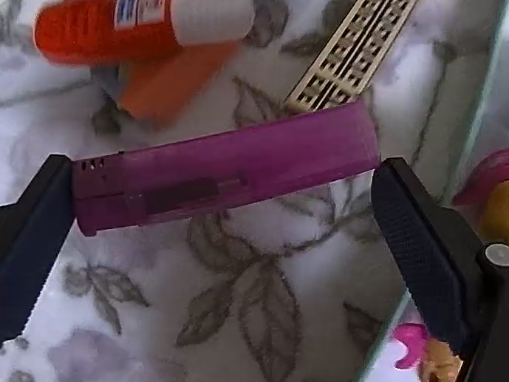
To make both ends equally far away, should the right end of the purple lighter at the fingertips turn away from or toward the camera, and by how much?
turn it 3° toward the camera
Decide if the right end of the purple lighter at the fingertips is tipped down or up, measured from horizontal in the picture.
up
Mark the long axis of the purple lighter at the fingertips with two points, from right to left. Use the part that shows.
(375,132) and (73,202)
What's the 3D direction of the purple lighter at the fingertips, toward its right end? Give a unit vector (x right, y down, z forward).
(0.97, -0.24, 0.10)
